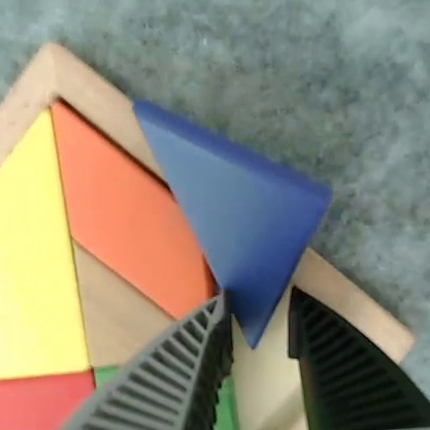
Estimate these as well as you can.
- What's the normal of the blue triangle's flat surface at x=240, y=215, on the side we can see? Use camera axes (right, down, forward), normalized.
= x=-0.42, y=0.20, z=-0.88
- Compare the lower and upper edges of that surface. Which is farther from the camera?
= the lower edge
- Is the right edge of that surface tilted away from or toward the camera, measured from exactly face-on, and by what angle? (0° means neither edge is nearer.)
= 23° toward the camera
